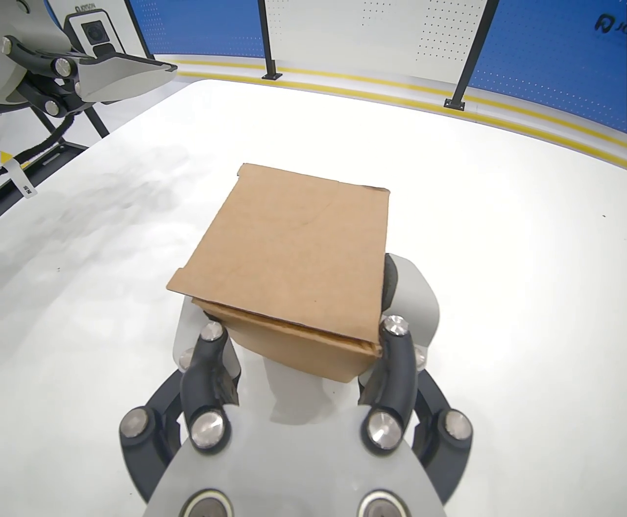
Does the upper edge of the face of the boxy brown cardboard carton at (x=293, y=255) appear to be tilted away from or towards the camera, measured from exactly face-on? Away.
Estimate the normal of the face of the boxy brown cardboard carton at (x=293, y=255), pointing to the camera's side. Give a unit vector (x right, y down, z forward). [0.02, -0.52, -0.86]
